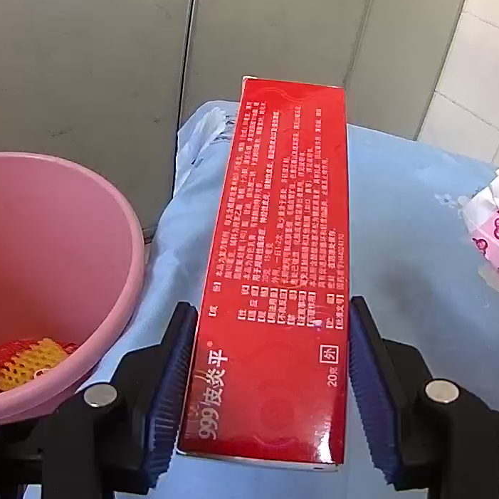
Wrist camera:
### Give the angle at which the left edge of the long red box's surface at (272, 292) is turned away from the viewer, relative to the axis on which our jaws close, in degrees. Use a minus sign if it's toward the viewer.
-2

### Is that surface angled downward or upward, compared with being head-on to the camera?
up

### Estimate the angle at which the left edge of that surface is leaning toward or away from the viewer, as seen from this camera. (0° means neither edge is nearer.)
3° toward

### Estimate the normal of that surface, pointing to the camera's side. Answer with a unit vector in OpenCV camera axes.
x=0.01, y=-0.48, z=-0.87

